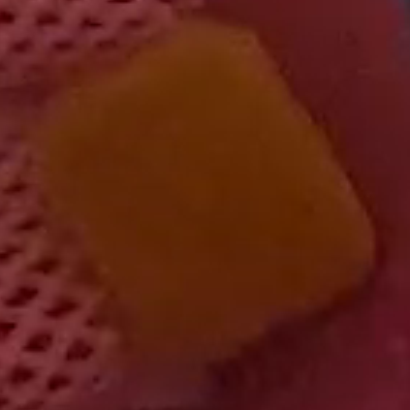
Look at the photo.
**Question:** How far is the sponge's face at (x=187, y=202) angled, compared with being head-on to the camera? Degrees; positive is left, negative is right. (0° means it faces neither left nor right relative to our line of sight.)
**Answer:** 1

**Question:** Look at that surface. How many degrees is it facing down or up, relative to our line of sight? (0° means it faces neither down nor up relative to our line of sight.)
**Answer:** Down by 22 deg.

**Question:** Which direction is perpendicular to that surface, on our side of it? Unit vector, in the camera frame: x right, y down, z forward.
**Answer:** (0.00, 0.38, -0.93)

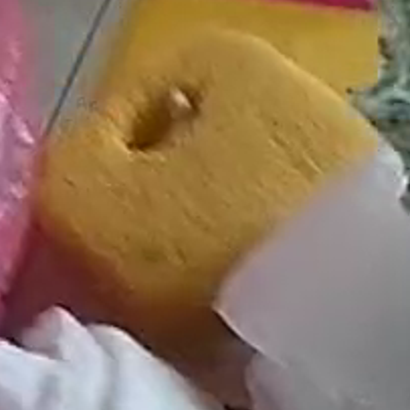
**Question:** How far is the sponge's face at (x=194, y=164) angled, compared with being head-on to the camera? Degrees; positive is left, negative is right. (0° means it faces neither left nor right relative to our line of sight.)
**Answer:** 4

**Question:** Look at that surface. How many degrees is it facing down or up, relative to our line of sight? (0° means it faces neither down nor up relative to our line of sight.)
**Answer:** Up by 39 deg.

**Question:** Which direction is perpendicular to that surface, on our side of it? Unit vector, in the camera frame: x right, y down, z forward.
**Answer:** (-0.06, -0.60, -0.80)

